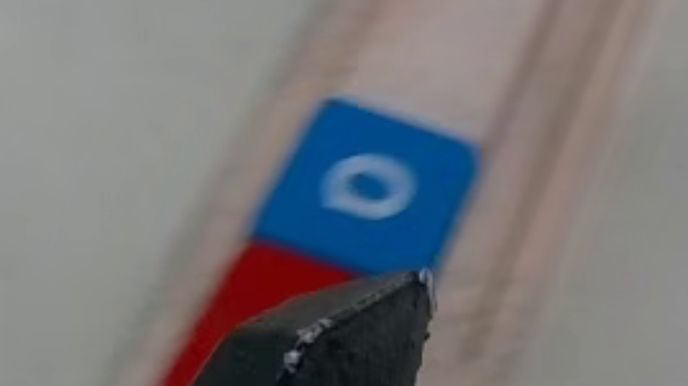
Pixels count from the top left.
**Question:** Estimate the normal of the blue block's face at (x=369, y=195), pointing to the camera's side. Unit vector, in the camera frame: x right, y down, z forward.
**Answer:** [-0.12, -0.48, -0.87]

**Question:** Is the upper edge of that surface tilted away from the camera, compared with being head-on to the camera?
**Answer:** Yes

